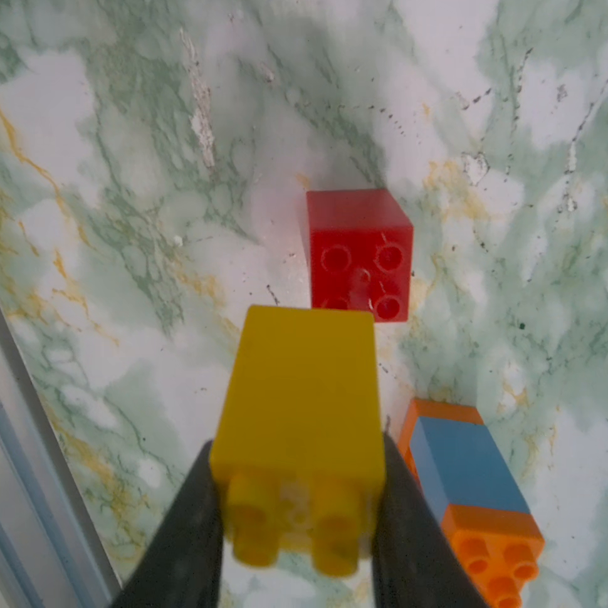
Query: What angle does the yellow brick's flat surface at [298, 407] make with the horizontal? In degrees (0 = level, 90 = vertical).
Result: 76°
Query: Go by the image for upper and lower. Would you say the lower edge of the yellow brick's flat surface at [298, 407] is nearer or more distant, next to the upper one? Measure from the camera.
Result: Nearer
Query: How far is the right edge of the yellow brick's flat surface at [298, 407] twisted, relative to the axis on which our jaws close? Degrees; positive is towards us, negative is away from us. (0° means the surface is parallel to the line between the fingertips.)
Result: -3
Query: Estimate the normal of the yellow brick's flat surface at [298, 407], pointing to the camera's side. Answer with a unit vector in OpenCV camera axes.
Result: (0.09, -0.72, -0.69)
